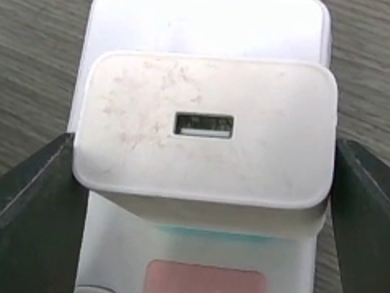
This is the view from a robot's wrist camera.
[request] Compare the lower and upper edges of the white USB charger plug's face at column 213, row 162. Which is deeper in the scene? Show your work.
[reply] Normal (right, down, forward): (-0.17, -0.21, -0.96)
Result: upper
